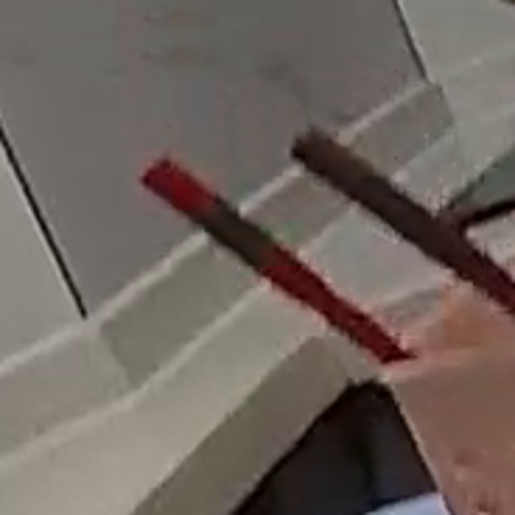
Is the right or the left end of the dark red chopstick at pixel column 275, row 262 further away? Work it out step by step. Ends: right column 405, row 362; left column 146, row 165
Axis, left to right (right, down, forward): [0.78, 0.61, 0.14]
Result: Right.
